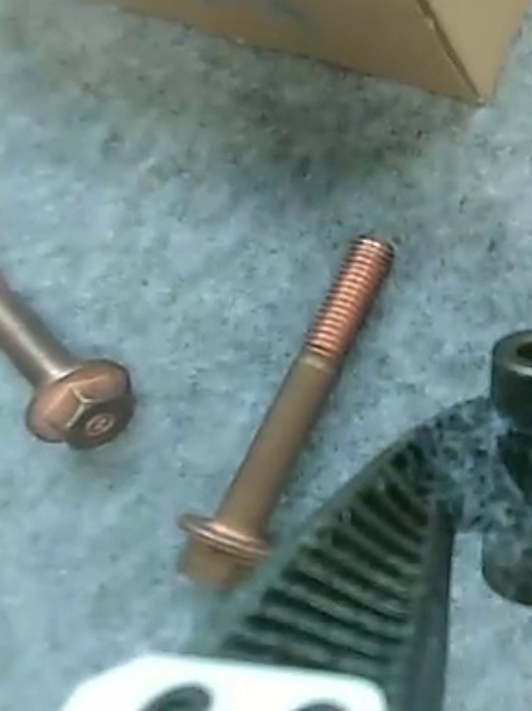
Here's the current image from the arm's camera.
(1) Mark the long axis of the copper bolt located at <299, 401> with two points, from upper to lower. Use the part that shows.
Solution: <380, 238> and <208, 584>
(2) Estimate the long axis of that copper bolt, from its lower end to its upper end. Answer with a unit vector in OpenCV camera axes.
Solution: (0.42, -0.91, 0.04)
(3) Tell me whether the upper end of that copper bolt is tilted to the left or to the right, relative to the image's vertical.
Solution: Right.
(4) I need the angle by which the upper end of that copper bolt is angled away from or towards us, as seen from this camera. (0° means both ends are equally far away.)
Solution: 1° away.
